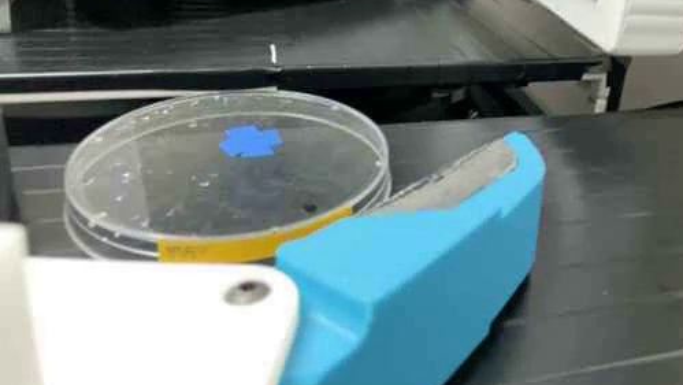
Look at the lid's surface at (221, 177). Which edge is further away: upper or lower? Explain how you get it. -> Normal (right, down, forward): [0.04, -0.82, -0.58]
Result: upper
